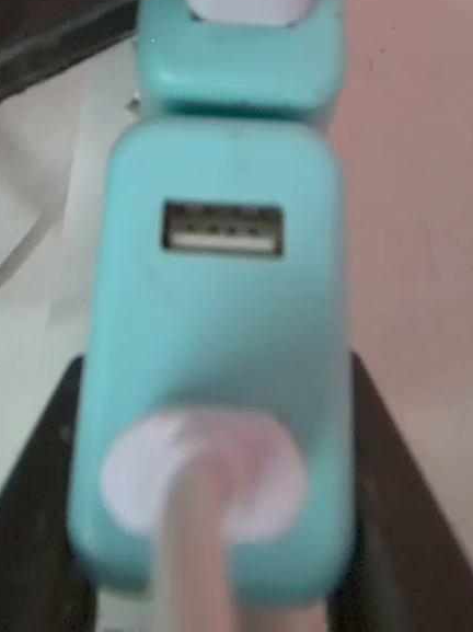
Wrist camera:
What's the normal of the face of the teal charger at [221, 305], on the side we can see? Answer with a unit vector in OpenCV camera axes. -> x=0.01, y=-0.06, z=-1.00
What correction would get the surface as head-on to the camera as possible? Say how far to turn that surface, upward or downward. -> Turn it down by 4°
